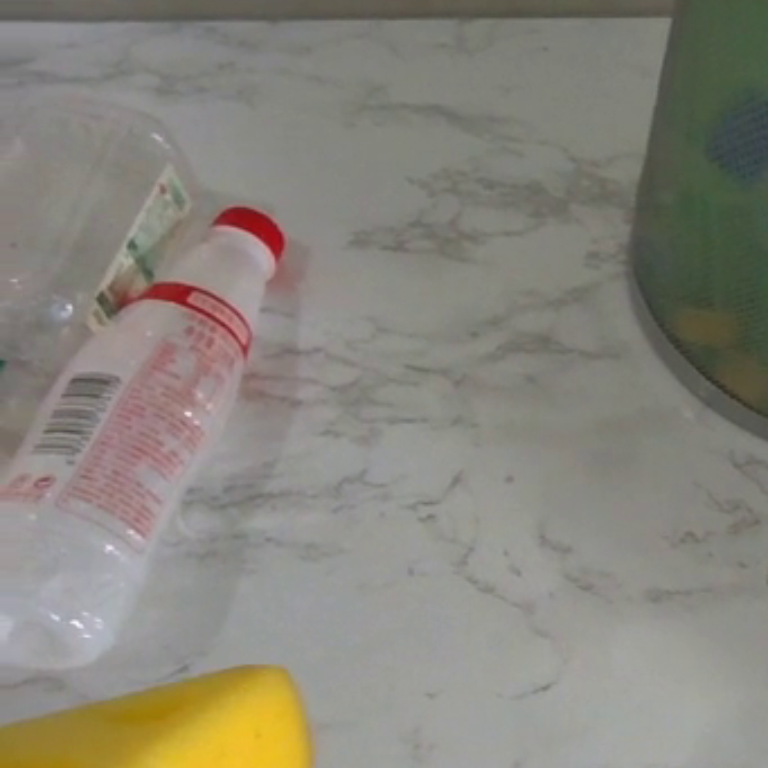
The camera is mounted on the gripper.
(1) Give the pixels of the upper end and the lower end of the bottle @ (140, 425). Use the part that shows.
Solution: (251, 208) and (14, 668)
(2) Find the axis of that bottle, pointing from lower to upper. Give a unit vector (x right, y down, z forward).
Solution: [0.21, -0.73, 0.65]
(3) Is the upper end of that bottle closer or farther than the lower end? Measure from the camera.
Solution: farther
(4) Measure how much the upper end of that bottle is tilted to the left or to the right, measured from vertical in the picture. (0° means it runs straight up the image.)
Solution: to the right by 27 degrees
